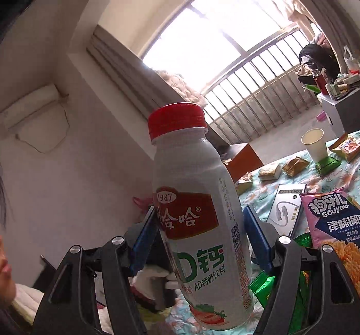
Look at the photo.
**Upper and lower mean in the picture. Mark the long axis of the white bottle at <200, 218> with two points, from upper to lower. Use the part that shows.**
<171, 104> and <233, 327>

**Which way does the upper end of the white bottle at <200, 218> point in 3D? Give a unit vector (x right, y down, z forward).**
[-0.24, -0.96, 0.17]

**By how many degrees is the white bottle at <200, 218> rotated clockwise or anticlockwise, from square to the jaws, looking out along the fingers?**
anticlockwise by 16°

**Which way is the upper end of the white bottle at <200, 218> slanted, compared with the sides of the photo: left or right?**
left

